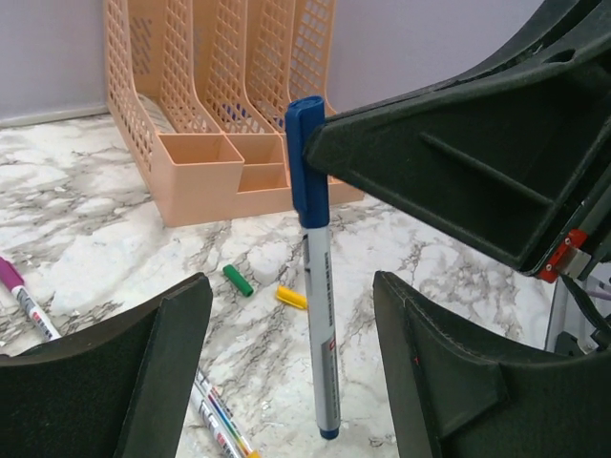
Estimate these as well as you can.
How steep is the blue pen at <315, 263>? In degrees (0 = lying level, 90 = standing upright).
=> 60 degrees.
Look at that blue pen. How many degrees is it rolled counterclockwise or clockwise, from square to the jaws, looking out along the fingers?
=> Counterclockwise by 7 degrees.
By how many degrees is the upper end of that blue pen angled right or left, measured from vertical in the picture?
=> Left by 6 degrees.
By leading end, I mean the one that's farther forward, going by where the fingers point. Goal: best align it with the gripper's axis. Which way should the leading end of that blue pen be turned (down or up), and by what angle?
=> Turn it down by 60 degrees.
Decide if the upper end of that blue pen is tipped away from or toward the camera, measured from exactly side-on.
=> Toward.
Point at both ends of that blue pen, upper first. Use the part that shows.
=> <297, 98> and <335, 438>
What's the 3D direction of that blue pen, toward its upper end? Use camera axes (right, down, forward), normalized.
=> (-0.11, -0.94, -0.33)
